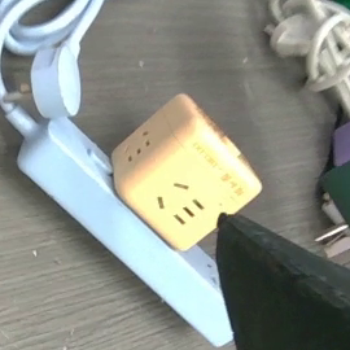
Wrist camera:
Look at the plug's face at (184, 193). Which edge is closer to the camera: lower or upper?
Upper.
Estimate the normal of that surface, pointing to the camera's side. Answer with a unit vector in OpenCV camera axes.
(0.14, 0.46, -0.88)
